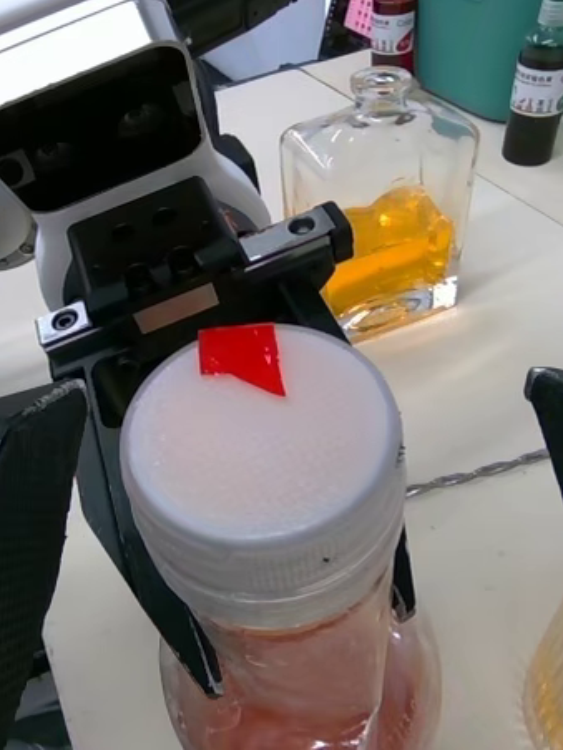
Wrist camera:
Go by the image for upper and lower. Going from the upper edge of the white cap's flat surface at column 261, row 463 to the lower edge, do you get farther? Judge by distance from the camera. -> No.
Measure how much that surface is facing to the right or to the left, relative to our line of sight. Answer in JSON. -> {"direction": "left", "degrees": 3}
